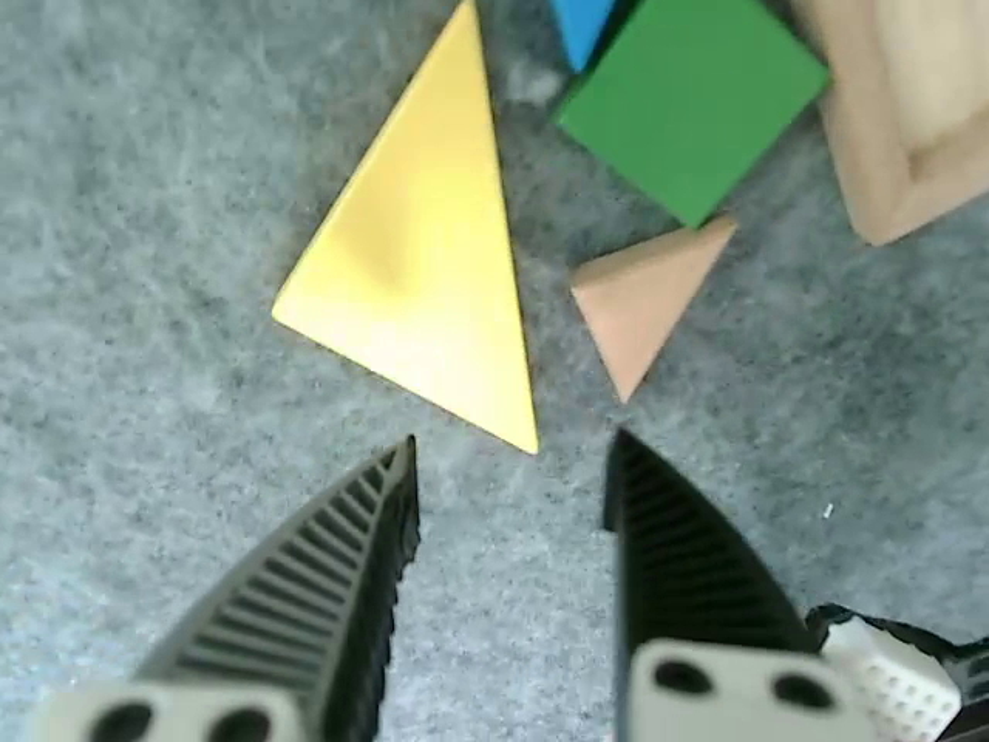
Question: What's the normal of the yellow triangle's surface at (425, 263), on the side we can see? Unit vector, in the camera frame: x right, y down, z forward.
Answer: x=0.14, y=0.50, z=-0.86

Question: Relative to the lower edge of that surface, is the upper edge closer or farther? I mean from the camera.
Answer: closer

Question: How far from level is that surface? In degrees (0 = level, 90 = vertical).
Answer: 1 degree

